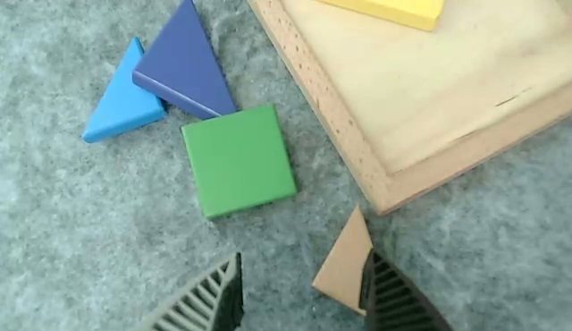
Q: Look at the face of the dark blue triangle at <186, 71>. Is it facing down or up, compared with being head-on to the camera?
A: Up.
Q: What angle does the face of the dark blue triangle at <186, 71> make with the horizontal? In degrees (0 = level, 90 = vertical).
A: 7°.
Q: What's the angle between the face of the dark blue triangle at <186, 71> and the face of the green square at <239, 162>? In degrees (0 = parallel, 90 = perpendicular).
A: 5°.
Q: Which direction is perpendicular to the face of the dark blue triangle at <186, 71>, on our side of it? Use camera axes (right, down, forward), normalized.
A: [0.08, -0.29, -0.95]
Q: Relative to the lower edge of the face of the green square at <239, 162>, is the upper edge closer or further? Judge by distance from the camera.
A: Further.
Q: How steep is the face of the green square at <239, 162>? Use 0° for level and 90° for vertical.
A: 4°.
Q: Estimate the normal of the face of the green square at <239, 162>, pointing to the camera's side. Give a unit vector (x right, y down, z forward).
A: [0.04, -0.20, -0.98]
